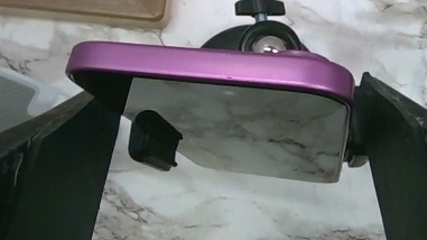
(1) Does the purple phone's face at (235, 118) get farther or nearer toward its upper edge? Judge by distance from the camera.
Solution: Nearer
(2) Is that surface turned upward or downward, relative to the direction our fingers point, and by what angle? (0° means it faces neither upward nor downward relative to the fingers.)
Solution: Down by 16 degrees
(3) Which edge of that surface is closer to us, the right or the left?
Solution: Right
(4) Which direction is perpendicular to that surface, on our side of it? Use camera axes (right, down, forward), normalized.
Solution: (-0.17, 0.96, -0.21)
